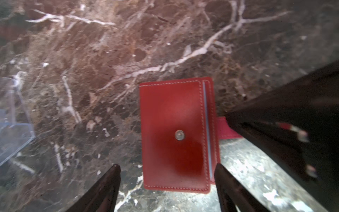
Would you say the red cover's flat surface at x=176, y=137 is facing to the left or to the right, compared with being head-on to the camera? to the left
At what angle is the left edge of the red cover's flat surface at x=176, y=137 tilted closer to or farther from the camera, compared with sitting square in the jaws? 13° farther from the camera
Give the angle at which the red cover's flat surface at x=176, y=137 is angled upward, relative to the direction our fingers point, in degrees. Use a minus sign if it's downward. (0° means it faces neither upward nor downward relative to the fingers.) 29
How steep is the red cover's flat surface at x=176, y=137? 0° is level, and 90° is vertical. 0°
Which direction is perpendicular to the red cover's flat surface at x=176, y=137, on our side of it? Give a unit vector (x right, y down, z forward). x=-0.19, y=-0.01, z=-0.98
